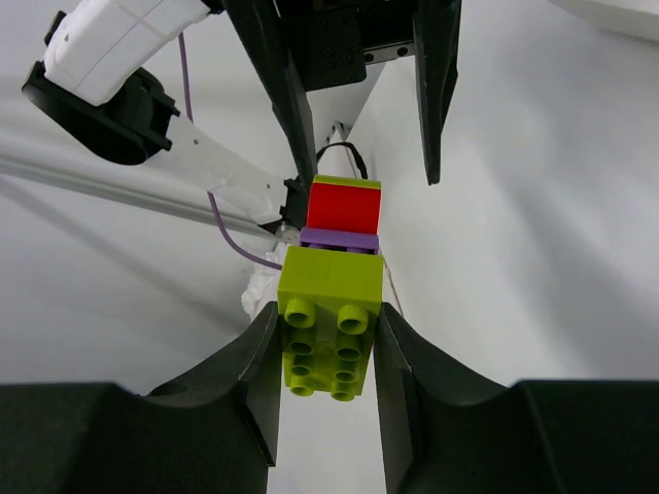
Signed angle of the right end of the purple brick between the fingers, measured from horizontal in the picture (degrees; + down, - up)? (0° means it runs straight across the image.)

7

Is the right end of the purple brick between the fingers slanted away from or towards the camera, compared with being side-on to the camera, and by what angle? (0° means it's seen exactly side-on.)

Towards by 7 degrees.

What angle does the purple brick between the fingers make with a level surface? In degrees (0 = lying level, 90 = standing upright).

58 degrees.

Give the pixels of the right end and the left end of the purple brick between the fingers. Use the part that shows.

(379, 245) and (300, 236)

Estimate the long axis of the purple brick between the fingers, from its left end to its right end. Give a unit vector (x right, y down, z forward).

x=0.98, y=0.12, z=-0.15

